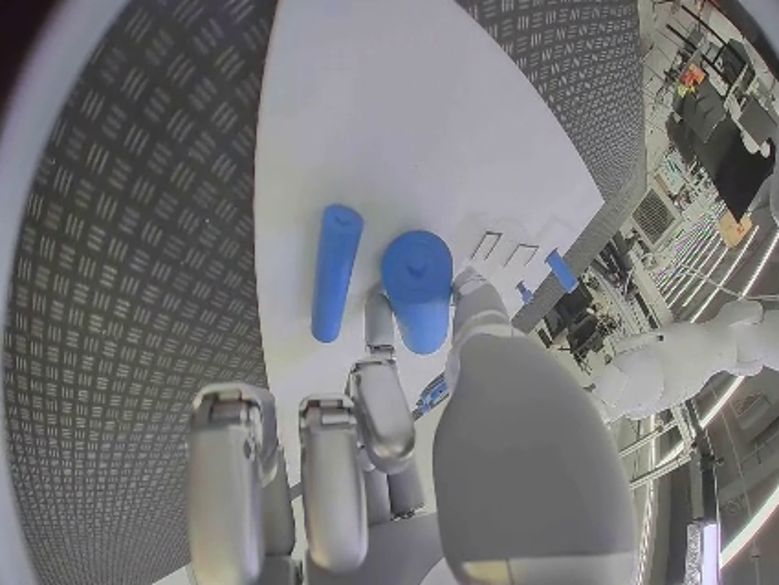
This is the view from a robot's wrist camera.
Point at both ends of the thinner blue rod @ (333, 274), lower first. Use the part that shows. (325, 342) and (344, 206)
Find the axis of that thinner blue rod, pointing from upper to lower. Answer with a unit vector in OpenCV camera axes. [-0.28, 0.74, 0.61]
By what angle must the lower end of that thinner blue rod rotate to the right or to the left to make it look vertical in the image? turn it 8° to the right
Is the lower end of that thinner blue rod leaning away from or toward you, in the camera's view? away from me
